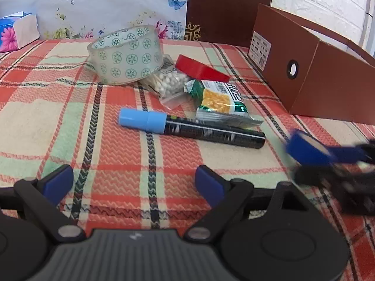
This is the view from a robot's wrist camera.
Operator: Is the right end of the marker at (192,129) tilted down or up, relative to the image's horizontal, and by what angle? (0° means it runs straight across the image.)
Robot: 11 degrees down
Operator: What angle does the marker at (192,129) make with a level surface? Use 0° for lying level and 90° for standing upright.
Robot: 3 degrees
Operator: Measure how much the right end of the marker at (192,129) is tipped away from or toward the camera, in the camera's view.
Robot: 12 degrees away
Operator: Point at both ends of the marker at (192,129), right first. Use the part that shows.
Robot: (264,143) and (118,115)
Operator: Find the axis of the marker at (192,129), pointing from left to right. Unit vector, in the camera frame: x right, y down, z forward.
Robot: [0.97, 0.18, 0.18]
